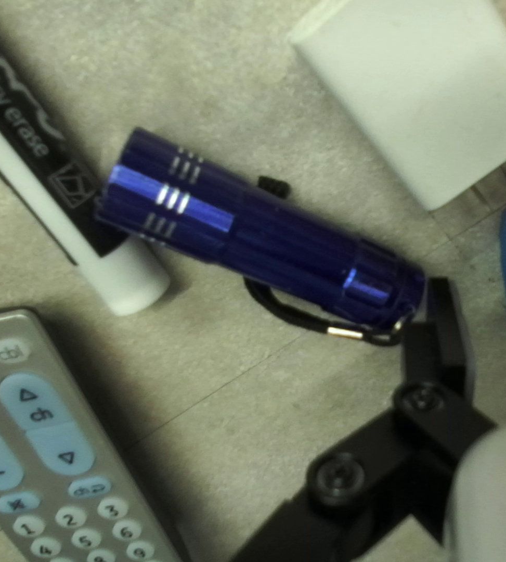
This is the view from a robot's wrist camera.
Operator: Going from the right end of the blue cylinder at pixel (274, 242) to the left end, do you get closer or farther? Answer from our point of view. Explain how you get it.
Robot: Ends: left (112, 170); right (419, 306)
Axis, right to left (right, down, forward): (-0.90, -0.37, -0.22)
Result: Closer.
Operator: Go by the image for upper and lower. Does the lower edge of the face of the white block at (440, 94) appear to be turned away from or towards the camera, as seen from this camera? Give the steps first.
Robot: Normal (right, down, forward): (-0.06, 0.56, -0.83)
Result: Away.
